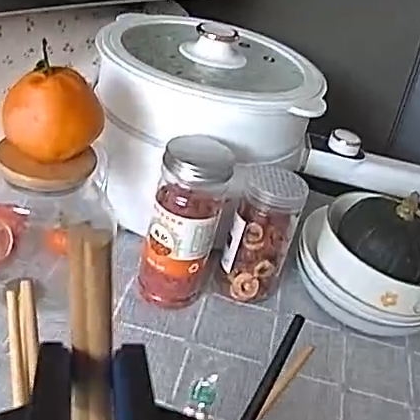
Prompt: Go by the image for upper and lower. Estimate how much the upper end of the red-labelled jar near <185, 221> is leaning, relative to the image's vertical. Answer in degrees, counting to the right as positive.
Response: 13

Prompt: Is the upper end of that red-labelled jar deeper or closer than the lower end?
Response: Closer

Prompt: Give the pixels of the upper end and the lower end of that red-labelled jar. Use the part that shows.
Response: <204, 135> and <165, 307>

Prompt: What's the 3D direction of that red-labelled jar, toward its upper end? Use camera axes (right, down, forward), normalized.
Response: [0.21, -0.87, -0.44]

